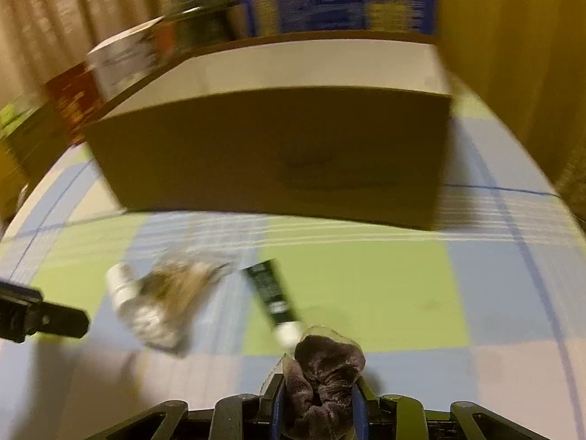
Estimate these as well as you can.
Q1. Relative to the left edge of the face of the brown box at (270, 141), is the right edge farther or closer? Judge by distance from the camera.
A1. closer

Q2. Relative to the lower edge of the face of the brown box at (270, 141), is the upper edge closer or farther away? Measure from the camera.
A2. closer

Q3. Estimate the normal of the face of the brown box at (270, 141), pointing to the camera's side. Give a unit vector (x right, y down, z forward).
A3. (-0.27, 0.68, -0.68)

